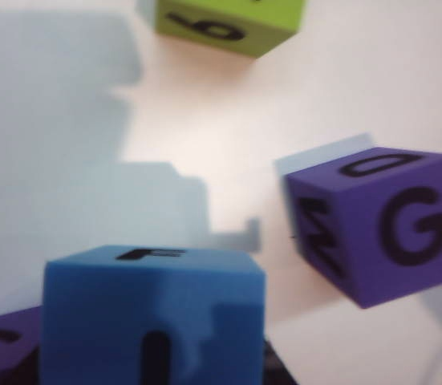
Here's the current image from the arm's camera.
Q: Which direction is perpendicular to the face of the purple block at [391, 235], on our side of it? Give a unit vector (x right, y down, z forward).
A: [0.18, 0.16, -0.97]
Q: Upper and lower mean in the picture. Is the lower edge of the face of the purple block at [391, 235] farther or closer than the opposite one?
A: farther
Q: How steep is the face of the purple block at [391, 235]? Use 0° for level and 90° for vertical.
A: 1 degree
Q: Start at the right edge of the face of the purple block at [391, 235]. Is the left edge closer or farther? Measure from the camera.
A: closer
